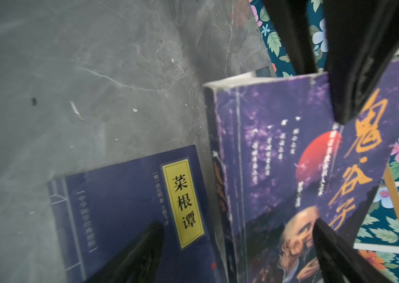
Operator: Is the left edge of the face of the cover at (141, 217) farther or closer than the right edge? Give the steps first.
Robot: Normal (right, down, forward): [0.48, -0.17, -0.86]
Result: closer
